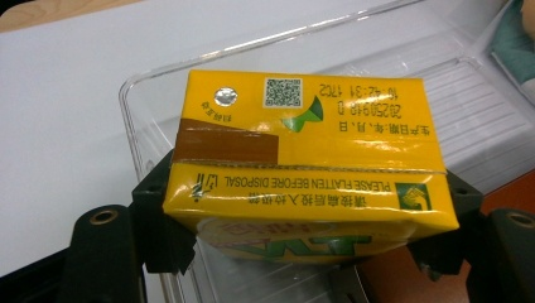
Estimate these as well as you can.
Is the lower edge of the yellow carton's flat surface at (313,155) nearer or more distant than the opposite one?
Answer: Nearer.
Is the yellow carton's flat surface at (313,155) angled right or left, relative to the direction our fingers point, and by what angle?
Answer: 1 degree right.
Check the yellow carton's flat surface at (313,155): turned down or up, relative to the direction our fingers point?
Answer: Up.
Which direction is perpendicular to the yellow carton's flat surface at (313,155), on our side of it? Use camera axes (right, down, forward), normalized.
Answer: [0.01, -0.41, -0.91]
